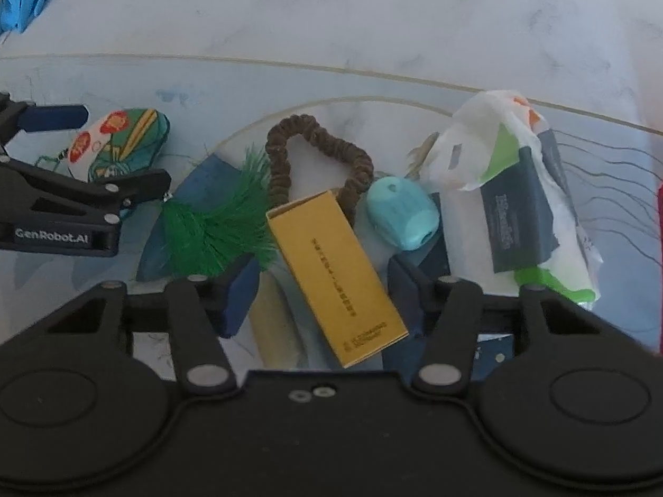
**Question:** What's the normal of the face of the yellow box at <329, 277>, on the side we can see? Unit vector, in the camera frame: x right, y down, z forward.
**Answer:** (-0.04, -0.19, -0.98)

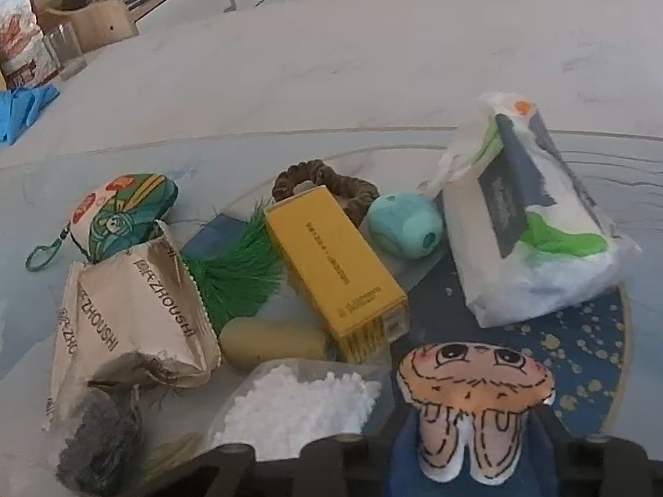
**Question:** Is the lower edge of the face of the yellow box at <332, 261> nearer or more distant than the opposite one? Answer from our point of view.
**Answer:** Nearer

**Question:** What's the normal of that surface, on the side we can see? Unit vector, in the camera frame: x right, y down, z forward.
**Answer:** (-0.18, -0.58, -0.80)

